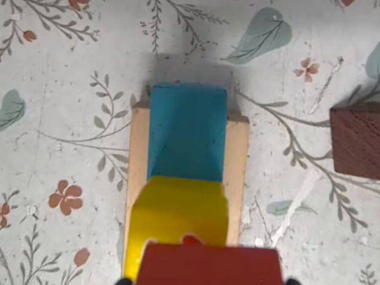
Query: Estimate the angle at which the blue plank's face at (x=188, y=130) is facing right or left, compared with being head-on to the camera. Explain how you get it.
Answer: Normal (right, down, forward): (-0.08, 0.21, -0.97)
Result: 5° left
